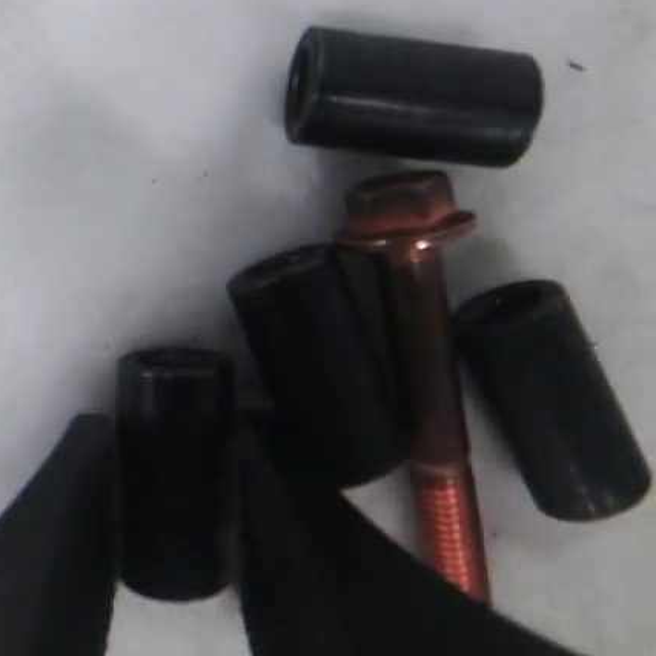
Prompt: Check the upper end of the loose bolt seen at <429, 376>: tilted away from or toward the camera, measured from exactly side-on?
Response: Toward.

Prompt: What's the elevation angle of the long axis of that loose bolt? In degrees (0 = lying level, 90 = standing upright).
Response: 4 degrees.

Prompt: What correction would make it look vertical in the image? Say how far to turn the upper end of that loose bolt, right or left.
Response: Turn it 8 degrees right.

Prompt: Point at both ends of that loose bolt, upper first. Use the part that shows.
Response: <402, 172> and <460, 602>

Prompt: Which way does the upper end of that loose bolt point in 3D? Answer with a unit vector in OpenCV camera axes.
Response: (-0.13, -0.95, -0.29)

